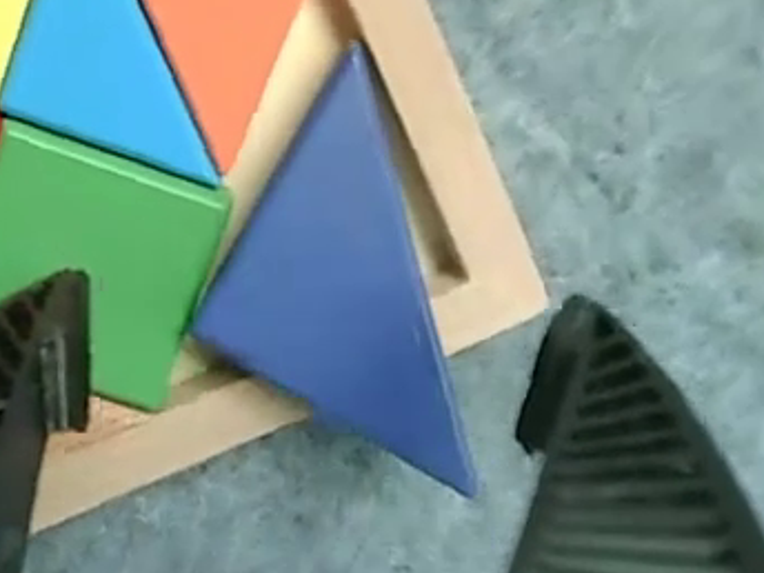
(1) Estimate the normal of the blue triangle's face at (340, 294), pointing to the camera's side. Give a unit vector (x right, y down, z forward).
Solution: x=0.16, y=0.26, z=-0.95
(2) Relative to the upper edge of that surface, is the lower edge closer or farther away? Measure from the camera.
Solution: farther away
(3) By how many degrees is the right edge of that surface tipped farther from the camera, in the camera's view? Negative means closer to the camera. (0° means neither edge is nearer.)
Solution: 7
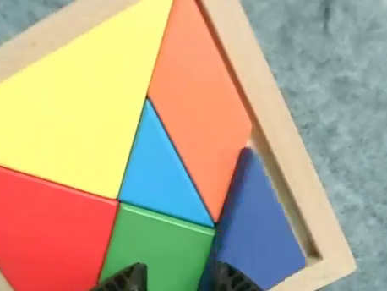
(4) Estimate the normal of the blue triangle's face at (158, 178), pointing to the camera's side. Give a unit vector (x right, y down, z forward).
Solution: x=0.07, y=0.09, z=-0.99
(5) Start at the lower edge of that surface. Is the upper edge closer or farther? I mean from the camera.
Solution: closer
